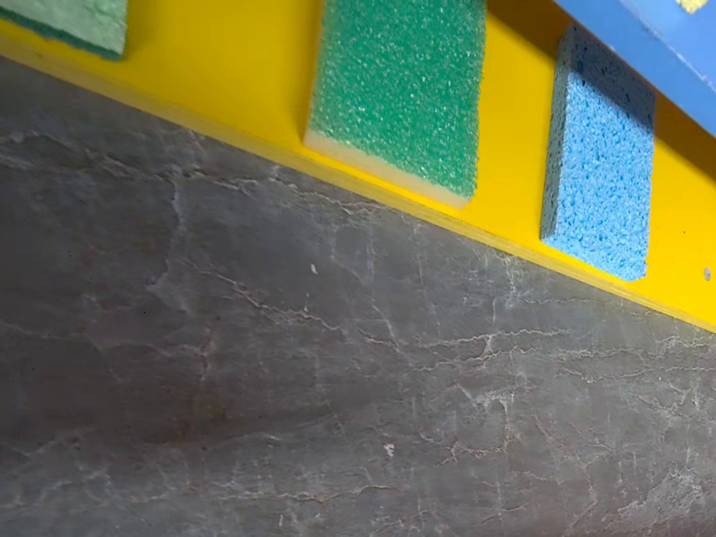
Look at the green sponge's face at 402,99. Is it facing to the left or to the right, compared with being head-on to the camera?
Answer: Right
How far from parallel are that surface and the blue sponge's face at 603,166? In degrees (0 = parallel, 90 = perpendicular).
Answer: 1°
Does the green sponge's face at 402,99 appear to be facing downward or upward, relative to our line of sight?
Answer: Up
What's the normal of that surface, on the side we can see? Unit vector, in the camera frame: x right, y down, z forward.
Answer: x=0.28, y=-0.24, z=-0.93
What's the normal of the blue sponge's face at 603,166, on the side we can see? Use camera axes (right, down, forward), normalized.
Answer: x=0.29, y=-0.25, z=-0.92
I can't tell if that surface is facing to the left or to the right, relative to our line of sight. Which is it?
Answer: Right
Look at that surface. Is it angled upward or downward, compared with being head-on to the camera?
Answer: Up
